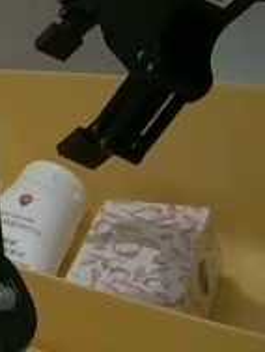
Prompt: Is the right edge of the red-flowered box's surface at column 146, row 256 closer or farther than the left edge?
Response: Closer

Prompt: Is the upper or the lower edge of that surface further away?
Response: Upper

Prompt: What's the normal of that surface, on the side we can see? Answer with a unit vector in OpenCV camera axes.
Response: x=-0.18, y=-0.85, z=-0.50

